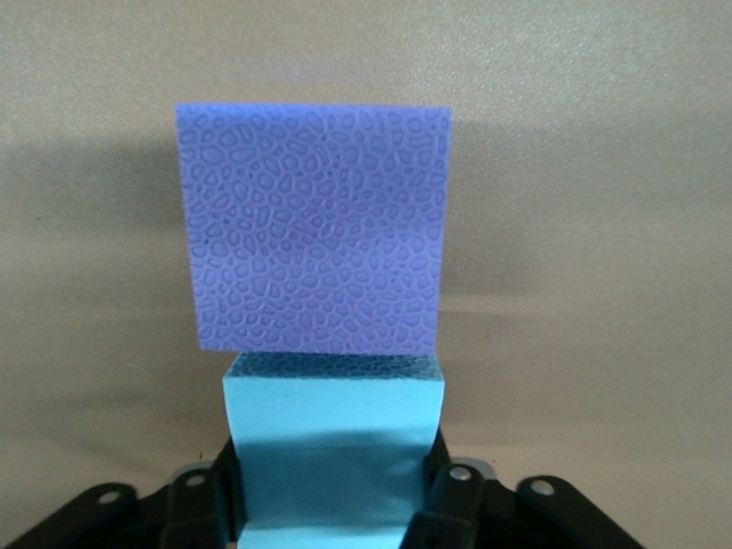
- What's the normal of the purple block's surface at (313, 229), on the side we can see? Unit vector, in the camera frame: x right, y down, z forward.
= (-0.08, 0.26, -0.96)
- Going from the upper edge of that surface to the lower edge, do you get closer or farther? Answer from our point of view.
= Farther.
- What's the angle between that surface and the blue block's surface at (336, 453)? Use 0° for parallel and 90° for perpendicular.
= 6°.
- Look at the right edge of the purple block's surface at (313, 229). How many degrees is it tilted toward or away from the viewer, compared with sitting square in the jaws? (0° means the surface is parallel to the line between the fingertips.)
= Toward by 5°.
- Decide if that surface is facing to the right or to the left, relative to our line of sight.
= Left.
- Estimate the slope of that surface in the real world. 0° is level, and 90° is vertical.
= 5°.
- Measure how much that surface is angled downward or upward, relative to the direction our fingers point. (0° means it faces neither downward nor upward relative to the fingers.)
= Down by 9°.
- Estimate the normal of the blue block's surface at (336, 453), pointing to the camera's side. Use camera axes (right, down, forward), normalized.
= (0.02, 0.31, -0.95)
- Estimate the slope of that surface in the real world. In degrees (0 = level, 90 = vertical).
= 2°.
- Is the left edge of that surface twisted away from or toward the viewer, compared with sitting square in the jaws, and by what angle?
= Toward by 1°.
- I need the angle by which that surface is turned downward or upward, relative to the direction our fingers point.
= Down by 12°.
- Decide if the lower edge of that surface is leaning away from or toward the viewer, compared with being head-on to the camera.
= Away.
